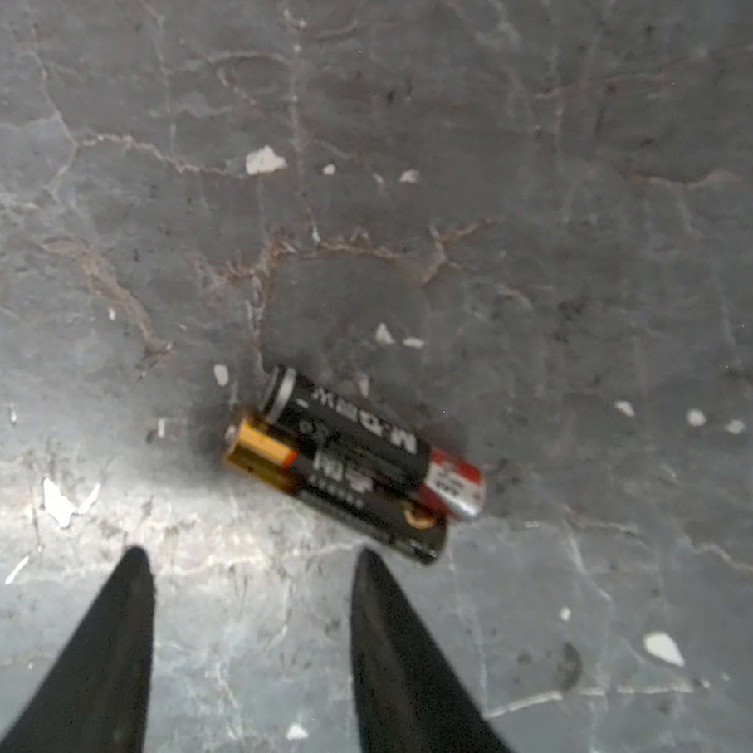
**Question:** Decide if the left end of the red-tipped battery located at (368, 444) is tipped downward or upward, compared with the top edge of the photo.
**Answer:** upward

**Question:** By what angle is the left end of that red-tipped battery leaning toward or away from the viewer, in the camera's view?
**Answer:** 16 degrees toward the viewer

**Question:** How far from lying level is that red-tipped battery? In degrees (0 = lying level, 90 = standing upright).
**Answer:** 4 degrees

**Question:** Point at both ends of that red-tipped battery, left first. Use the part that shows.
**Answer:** (265, 392) and (484, 501)

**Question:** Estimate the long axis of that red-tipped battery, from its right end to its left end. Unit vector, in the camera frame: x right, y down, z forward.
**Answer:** x=-0.89, y=-0.40, z=-0.24

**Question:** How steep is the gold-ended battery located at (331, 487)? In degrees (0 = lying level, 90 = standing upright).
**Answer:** 1 degree

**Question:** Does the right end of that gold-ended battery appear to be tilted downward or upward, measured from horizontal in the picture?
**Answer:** downward

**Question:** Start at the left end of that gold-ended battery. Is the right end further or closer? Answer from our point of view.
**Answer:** further

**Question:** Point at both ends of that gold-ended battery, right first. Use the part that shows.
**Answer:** (445, 543) and (228, 436)

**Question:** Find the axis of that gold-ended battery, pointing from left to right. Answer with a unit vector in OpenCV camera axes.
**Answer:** x=0.87, y=0.39, z=0.29

